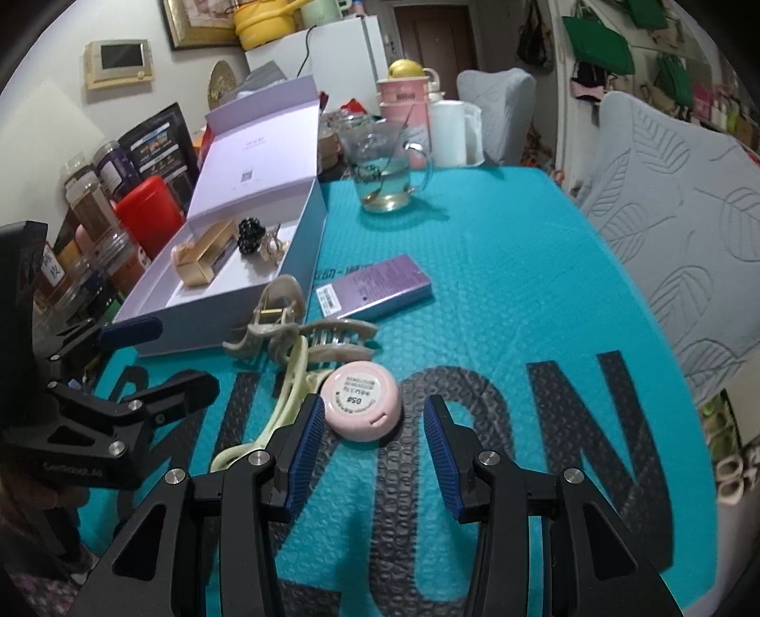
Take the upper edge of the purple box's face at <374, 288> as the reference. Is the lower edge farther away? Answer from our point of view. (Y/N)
N
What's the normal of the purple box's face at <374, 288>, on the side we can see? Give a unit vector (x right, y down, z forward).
[-0.17, -0.69, -0.70]
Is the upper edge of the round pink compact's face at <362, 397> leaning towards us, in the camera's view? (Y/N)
N
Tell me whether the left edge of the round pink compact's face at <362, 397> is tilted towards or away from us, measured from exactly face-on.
Away.
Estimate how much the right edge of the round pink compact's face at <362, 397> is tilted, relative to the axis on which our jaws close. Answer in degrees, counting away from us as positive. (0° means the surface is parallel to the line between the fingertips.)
-11
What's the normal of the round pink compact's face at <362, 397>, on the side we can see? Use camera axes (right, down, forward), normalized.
[-0.18, -0.67, -0.72]
